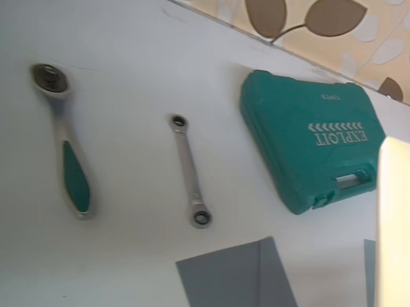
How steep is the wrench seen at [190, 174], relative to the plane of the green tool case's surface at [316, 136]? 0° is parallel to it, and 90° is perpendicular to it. 2 degrees
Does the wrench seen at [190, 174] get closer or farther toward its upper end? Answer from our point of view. farther
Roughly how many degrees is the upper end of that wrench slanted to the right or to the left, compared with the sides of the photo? 13 degrees left
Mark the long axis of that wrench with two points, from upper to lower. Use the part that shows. [176, 114] and [202, 228]
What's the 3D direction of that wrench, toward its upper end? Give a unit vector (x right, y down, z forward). (-0.13, -0.83, 0.54)
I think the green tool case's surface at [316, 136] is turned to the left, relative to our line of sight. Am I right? no
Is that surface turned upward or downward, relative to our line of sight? up
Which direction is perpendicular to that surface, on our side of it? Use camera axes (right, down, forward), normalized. (0.18, -0.52, -0.84)
